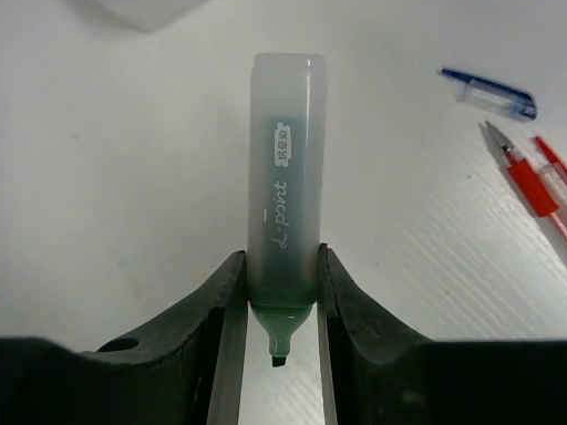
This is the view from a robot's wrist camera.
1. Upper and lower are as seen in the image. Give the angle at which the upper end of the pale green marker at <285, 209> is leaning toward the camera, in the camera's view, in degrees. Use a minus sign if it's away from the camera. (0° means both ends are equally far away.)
9
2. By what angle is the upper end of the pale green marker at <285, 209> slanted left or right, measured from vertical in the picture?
right by 2 deg
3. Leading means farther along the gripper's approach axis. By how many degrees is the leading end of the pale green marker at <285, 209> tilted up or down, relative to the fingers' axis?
up by 47 deg
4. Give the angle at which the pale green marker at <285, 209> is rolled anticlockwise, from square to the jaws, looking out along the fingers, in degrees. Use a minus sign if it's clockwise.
-4
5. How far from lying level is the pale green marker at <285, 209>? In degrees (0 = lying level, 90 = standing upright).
7 deg
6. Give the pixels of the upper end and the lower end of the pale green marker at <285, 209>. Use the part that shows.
<290, 53> and <280, 365>
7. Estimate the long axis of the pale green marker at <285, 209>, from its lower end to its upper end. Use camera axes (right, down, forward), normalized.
(0.03, -0.99, -0.15)
